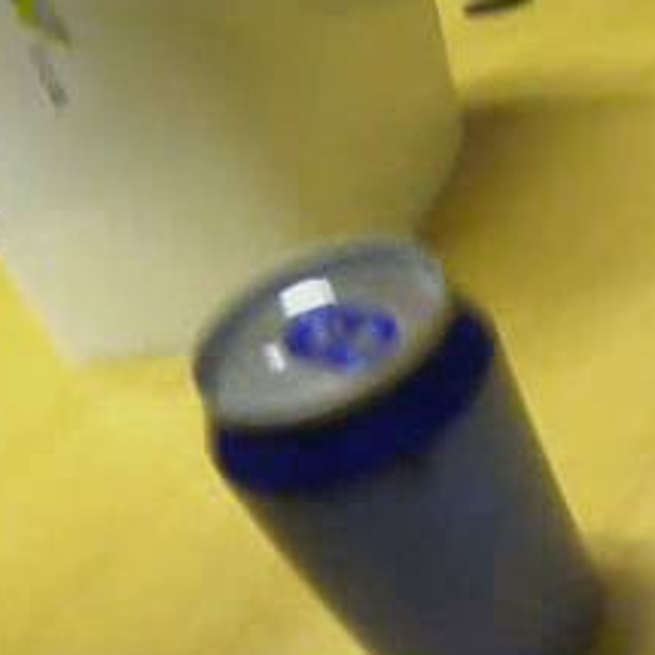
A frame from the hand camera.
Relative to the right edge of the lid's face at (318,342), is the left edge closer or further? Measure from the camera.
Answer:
Further
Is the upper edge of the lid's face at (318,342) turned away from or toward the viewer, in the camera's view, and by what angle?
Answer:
Away from the viewer by 53°
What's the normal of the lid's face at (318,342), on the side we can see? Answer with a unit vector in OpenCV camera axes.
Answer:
[-0.31, -0.77, -0.56]
